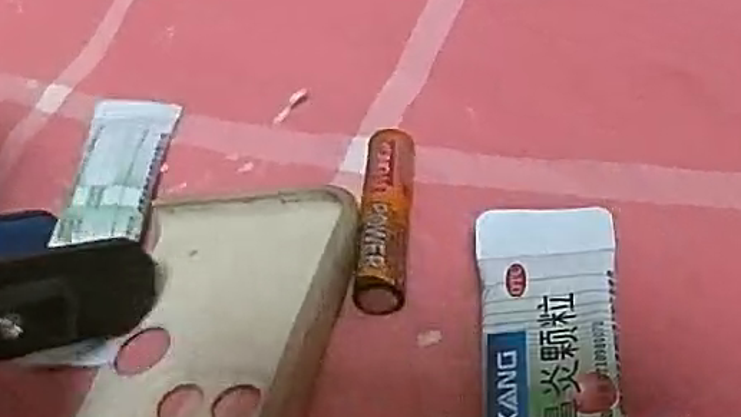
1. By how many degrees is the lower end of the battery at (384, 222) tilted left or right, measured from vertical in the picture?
left by 3 deg
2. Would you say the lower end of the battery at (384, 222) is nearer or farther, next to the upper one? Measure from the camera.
nearer
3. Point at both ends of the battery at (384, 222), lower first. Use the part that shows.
(380, 314) and (390, 129)
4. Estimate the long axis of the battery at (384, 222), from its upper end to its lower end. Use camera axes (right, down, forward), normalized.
(-0.05, 0.69, -0.73)
